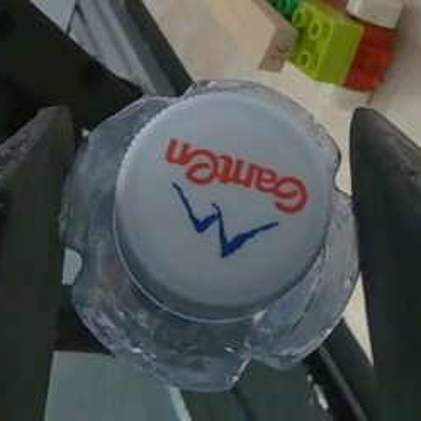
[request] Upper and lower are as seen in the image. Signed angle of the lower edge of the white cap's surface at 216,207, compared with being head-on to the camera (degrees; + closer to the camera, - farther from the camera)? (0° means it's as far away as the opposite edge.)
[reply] -4
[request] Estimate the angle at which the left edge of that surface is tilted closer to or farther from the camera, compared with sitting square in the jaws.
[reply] 1° closer to the camera
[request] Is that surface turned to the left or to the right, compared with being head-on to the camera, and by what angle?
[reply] 0°
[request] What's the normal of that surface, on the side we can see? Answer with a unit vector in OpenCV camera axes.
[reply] [-0.01, 0.08, -1.00]
